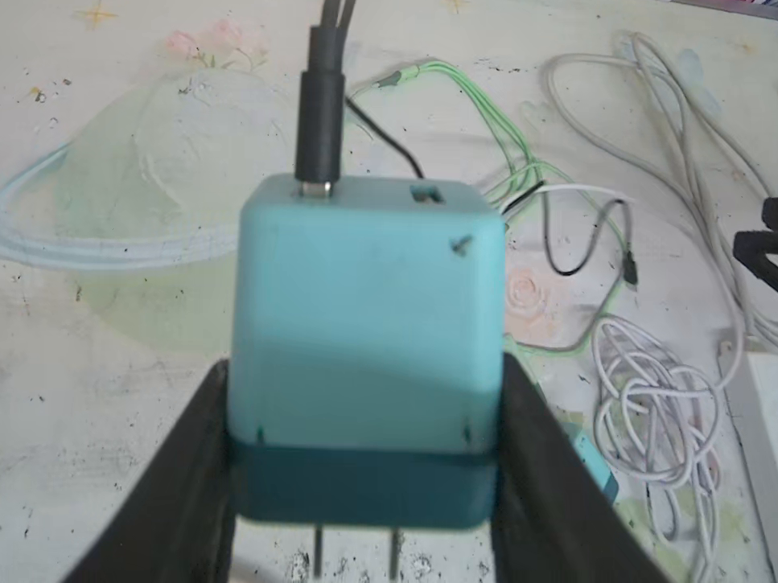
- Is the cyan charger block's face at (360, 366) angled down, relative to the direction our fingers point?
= no
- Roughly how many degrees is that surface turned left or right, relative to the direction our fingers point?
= 1° left
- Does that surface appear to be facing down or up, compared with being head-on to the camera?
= down
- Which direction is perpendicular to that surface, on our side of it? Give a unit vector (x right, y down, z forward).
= (0.03, 0.34, -0.94)
